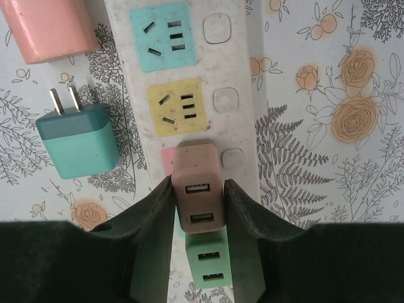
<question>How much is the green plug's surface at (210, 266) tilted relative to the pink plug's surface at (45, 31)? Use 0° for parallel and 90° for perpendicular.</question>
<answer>5°</answer>
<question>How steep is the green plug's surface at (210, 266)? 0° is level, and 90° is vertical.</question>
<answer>4°</answer>
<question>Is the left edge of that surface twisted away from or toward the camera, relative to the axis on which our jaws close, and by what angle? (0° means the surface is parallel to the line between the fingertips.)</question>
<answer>1° toward the camera</answer>
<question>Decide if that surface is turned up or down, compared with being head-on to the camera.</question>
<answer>Down</answer>
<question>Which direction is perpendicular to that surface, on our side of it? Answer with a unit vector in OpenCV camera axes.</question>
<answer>x=0.01, y=0.39, z=-0.92</answer>
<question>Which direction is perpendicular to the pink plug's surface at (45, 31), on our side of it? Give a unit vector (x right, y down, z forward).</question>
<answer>x=0.09, y=0.36, z=-0.93</answer>
